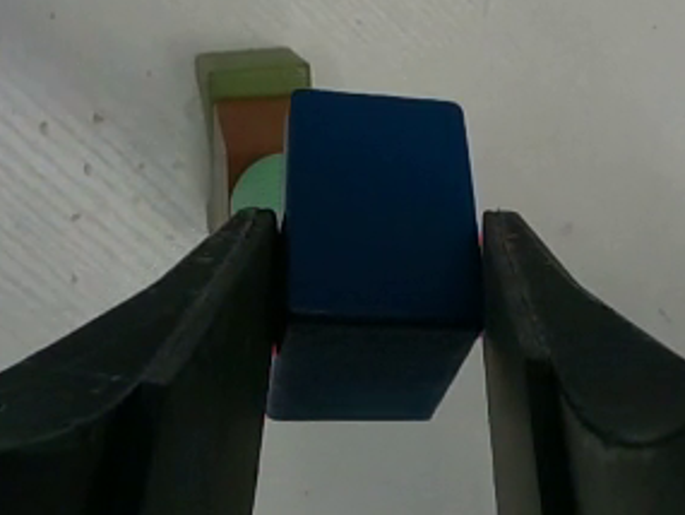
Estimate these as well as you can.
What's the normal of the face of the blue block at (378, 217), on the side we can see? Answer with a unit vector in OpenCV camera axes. x=0.10, y=-0.45, z=-0.89
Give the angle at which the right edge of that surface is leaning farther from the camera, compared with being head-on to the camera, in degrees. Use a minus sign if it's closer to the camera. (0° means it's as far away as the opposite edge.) 9
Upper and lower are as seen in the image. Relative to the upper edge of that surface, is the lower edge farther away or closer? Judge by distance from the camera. Closer.
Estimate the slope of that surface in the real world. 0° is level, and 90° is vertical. 49 degrees.
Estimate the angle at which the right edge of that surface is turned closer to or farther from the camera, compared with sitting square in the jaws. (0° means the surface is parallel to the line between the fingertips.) Farther by 9 degrees.
